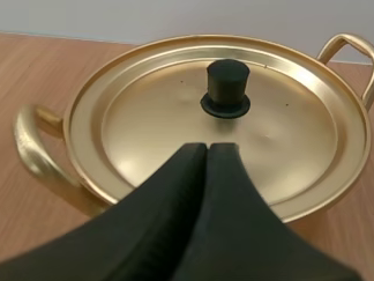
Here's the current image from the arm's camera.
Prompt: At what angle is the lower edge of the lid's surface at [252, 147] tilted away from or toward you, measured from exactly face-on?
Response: Toward by 54 deg.

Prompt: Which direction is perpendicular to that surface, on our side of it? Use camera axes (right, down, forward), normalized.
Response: [0.06, -0.81, -0.58]

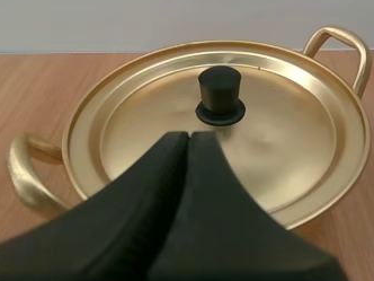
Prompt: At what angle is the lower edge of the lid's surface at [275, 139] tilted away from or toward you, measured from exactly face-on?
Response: Toward by 53 deg.

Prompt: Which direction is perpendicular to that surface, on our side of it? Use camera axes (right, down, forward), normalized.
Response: [-0.06, -0.80, -0.60]

